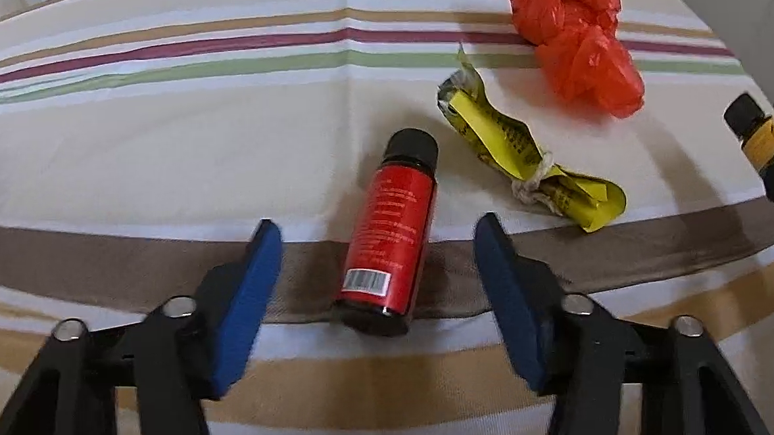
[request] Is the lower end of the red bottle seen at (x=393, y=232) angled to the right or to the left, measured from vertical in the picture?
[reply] Left
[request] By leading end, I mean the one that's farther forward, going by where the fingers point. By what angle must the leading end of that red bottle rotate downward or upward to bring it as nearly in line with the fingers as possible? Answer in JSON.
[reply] {"turn": "down", "degrees": 29}
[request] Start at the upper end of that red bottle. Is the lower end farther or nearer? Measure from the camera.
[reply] Nearer
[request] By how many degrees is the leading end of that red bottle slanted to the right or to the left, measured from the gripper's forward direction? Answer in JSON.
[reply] {"direction": "right", "degrees": 14}
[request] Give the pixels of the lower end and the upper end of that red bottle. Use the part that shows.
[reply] (x=369, y=334) and (x=415, y=129)
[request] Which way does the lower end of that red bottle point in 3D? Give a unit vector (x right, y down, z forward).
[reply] (-0.19, 0.82, -0.54)
